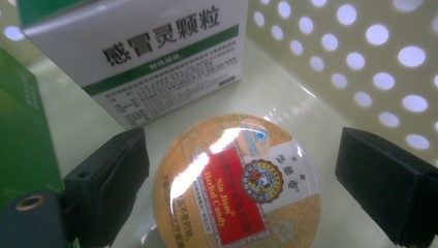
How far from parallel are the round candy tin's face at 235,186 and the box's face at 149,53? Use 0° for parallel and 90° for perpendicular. 87°
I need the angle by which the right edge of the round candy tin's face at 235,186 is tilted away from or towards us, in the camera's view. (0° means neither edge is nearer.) 4° away from us
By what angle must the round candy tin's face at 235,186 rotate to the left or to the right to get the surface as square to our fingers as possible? 0°
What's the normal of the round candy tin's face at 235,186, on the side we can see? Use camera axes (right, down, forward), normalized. (0.00, -0.37, -0.93)
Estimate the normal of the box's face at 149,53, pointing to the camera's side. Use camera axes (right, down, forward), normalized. (0.46, 0.80, -0.38)
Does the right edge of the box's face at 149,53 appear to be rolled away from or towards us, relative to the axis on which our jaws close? Away from us
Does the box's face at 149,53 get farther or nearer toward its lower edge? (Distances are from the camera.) Farther
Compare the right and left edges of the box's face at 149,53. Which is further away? The right edge
